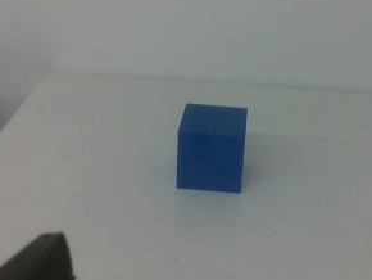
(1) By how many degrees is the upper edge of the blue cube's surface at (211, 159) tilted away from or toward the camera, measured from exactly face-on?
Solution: Toward the camera by 35 deg.
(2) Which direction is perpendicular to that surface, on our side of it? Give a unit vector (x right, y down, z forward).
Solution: x=-0.14, y=0.54, z=-0.83
